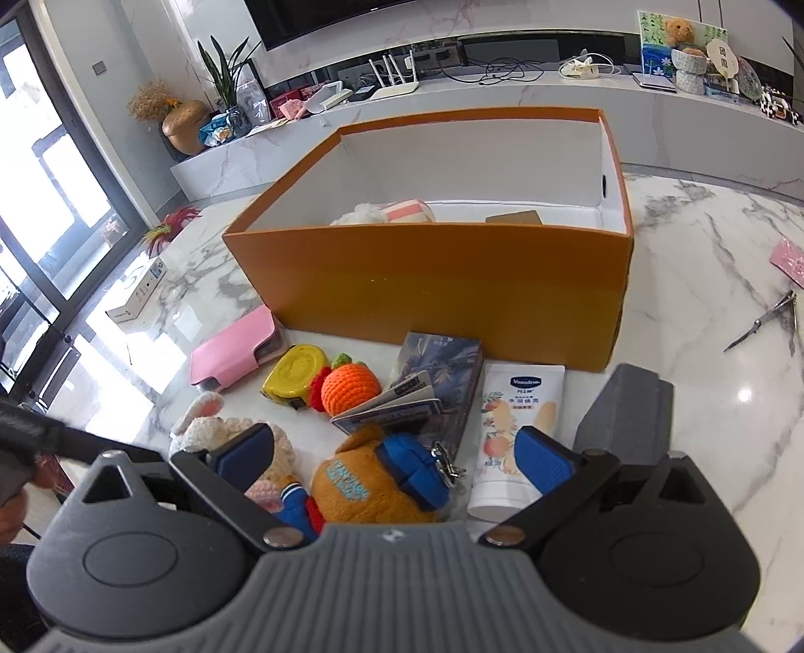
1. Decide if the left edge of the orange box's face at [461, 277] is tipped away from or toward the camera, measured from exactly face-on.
Away
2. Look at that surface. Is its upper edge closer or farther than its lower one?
Closer
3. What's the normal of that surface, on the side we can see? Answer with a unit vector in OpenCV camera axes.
(-0.36, 0.74, -0.57)
